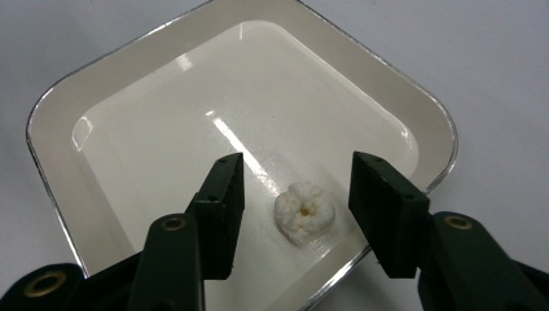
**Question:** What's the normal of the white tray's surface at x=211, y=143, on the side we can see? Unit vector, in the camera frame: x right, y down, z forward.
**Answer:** (-0.06, -0.47, -0.88)

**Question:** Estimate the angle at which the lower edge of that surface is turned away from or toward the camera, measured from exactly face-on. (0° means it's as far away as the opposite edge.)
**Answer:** 31° toward.

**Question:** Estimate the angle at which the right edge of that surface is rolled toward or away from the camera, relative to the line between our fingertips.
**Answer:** 4° toward.

